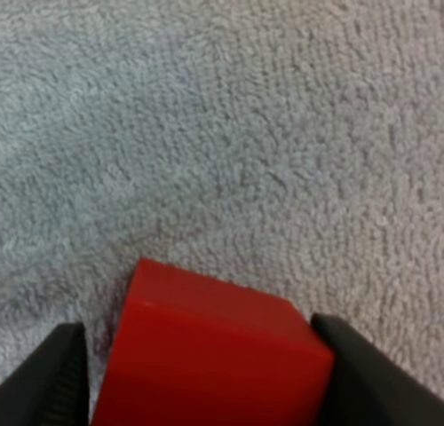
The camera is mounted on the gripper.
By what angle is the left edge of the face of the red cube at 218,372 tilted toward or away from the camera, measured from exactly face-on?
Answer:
toward by 11°
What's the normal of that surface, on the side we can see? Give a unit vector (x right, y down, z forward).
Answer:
[0.19, 0.02, -0.98]
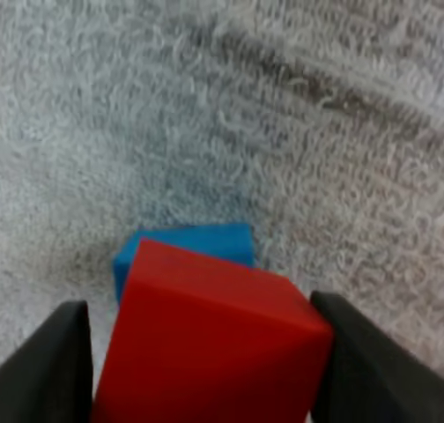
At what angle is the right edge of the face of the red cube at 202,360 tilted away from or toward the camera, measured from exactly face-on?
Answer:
away by 5°
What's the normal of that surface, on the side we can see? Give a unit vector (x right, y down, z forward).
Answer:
[0.12, 0.13, -0.98]
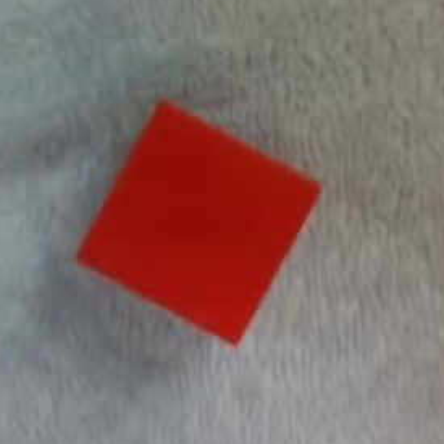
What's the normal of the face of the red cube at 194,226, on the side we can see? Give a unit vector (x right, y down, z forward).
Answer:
[0.03, 0.02, -1.00]
